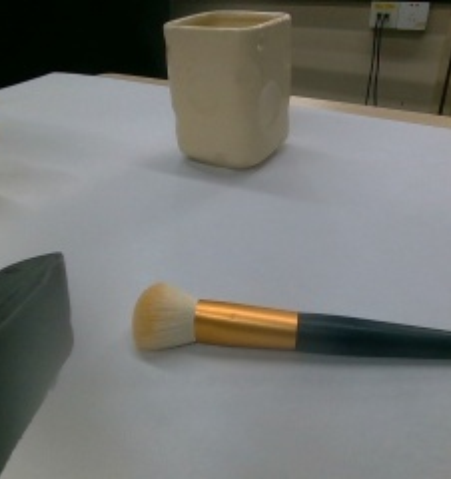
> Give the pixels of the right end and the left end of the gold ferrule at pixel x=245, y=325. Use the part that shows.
x=295, y=331 and x=194, y=319
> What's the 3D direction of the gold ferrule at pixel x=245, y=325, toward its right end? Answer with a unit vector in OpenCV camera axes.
x=0.99, y=0.10, z=-0.12
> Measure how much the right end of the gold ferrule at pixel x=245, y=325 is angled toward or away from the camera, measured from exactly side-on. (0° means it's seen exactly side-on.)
toward by 3°
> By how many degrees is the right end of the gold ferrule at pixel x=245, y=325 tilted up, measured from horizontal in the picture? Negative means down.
-6
